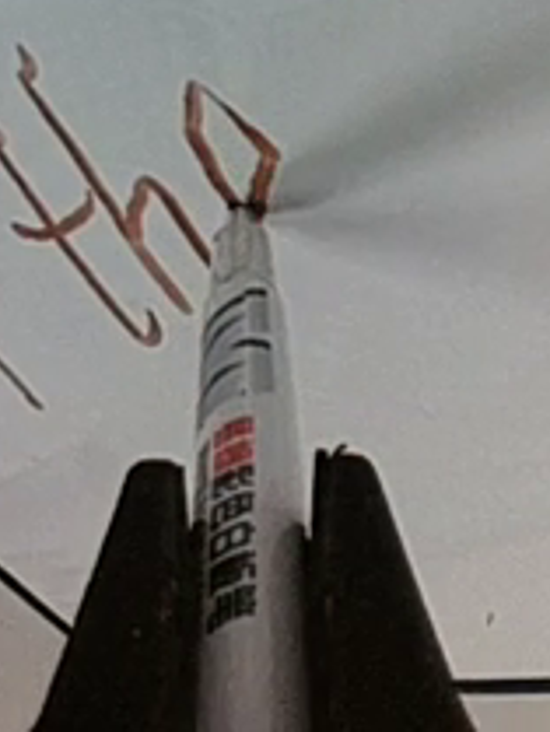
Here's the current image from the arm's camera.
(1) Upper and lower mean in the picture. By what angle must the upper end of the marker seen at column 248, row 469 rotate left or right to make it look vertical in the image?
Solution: Turn it 3° right
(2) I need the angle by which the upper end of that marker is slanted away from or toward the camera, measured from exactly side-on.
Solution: 65° away from the camera
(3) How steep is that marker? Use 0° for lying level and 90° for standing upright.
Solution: 33°
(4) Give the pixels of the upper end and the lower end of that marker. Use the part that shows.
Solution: column 237, row 208 and column 261, row 731
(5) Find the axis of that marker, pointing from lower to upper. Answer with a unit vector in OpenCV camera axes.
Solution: x=-0.04, y=-0.42, z=0.91
